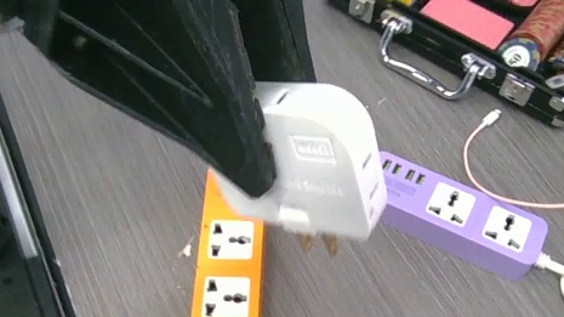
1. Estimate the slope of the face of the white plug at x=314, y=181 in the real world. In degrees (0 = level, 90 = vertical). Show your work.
Normal (right, down, forward): [-0.48, 0.61, -0.63]
Up: [0.00, -0.63, -0.78]
Result: 84°.
